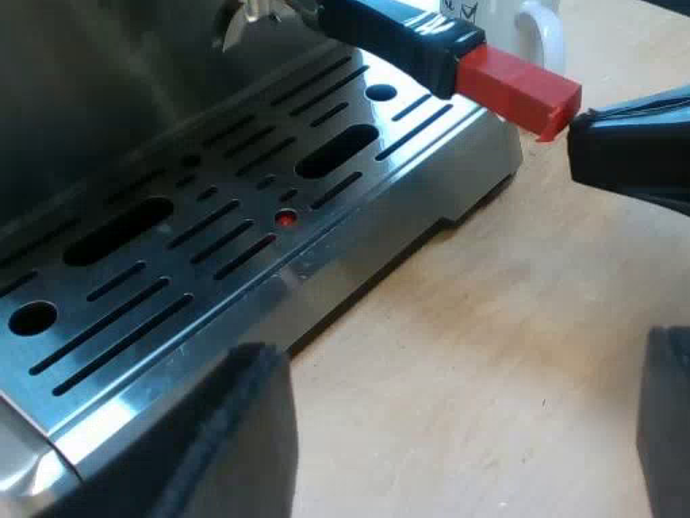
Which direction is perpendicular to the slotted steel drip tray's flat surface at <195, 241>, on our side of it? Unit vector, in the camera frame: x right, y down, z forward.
x=-0.04, y=-0.70, z=-0.71

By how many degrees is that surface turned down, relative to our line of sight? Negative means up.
-46

